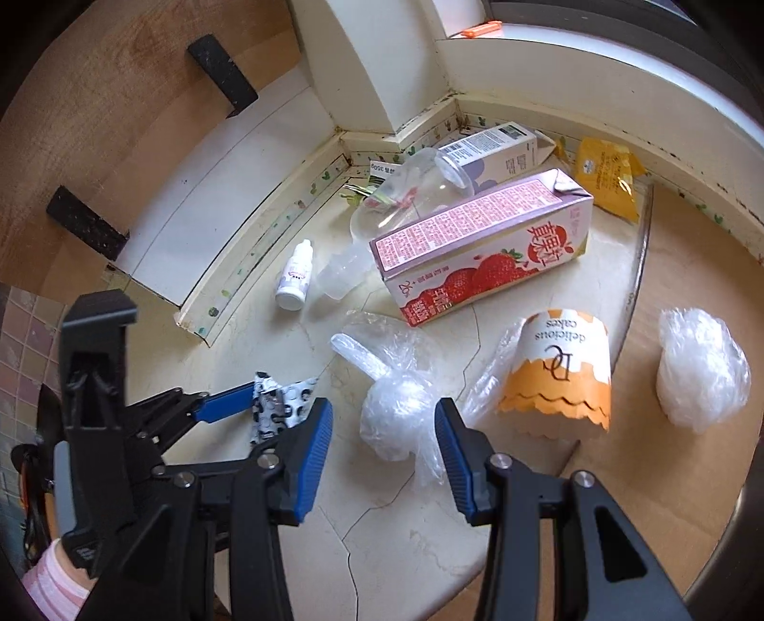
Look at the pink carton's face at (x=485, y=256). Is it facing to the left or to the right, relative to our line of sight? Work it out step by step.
Normal (right, down, forward): [0.19, 0.75, -0.64]
Result: right
